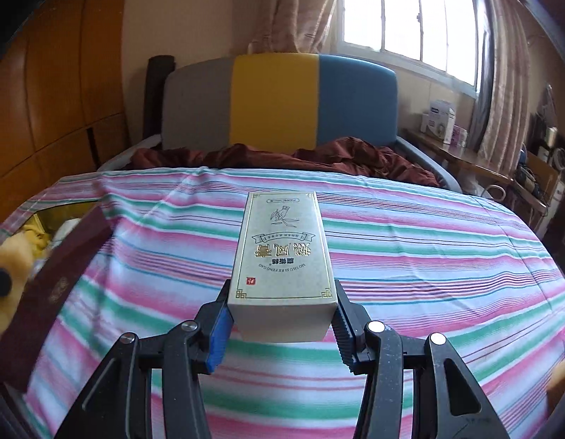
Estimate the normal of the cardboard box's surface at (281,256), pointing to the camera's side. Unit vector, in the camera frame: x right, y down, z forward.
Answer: [-0.05, -0.75, -0.66]
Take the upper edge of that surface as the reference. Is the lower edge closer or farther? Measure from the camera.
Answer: closer
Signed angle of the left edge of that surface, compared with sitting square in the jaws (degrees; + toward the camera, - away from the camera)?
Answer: -3
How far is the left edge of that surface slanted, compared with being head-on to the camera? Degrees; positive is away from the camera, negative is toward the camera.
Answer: 4
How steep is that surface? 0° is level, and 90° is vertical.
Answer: 9°
